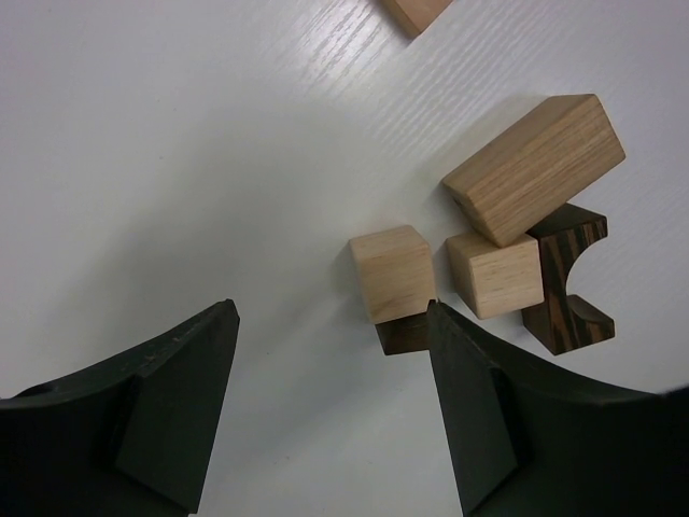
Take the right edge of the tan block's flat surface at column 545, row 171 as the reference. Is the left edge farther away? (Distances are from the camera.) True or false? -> false
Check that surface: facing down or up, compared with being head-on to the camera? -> down
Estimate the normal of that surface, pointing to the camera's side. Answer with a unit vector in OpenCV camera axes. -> x=0.08, y=0.31, z=-0.95
